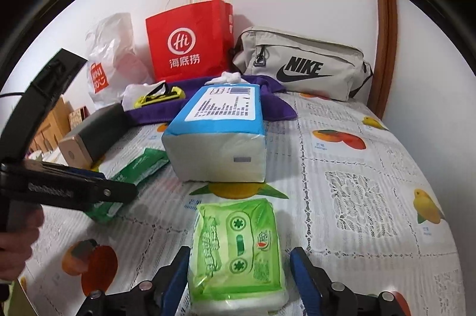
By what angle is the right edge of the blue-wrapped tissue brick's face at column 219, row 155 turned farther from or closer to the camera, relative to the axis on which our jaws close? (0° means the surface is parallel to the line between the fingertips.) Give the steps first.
Normal (right, down, forward): [-0.07, 0.60, -0.80]
Line between the fingertips: [1.00, 0.00, -0.02]
Result: 3° closer
